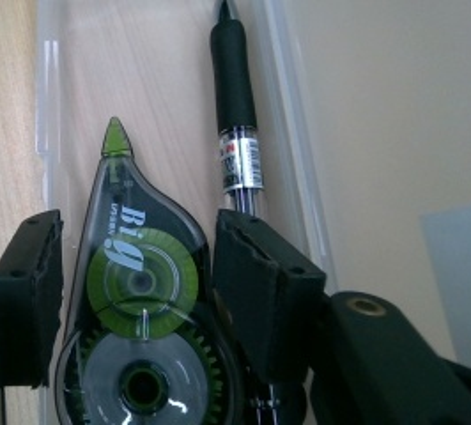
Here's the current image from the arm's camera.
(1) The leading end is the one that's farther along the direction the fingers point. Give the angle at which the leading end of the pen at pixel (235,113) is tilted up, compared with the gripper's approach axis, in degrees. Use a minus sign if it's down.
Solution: 59
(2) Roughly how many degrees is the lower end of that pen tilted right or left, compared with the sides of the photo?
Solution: 5° right
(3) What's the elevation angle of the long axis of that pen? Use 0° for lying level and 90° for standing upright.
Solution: 1°
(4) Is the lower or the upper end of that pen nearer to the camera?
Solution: lower
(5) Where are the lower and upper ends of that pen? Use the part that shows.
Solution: (245,215) and (224,0)
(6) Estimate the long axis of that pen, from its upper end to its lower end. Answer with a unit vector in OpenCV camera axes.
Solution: (0.08, 0.98, -0.20)
